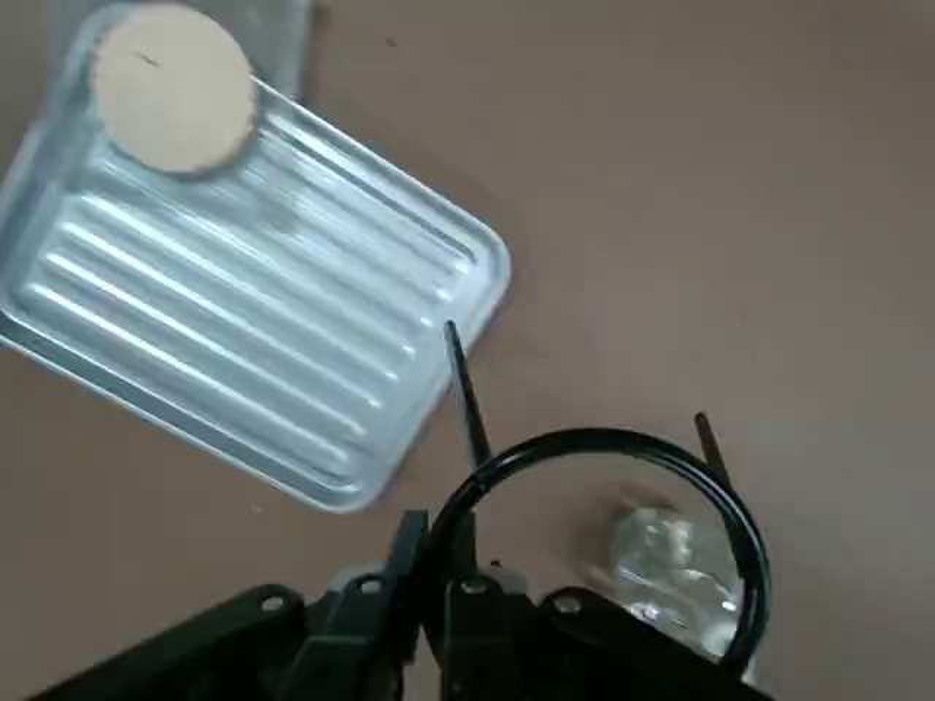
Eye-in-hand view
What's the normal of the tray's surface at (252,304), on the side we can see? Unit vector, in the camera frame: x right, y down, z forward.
(0.08, 0.16, -0.98)

